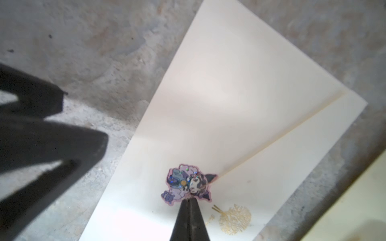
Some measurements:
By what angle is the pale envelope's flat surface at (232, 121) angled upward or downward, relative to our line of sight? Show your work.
Normal (right, down, forward): [0.02, 0.12, -0.99]
Result: downward by 8 degrees
